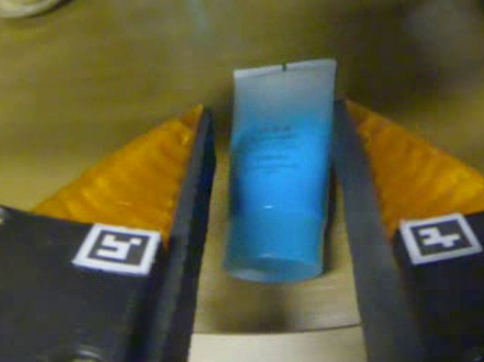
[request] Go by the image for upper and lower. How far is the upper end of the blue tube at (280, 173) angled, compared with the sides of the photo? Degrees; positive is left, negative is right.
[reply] -2
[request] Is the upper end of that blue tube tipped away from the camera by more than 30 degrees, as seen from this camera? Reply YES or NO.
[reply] NO
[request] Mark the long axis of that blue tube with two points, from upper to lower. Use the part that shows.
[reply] (284, 60) and (275, 283)
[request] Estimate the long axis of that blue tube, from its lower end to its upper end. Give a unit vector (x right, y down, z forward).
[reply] x=0.07, y=-0.95, z=0.32
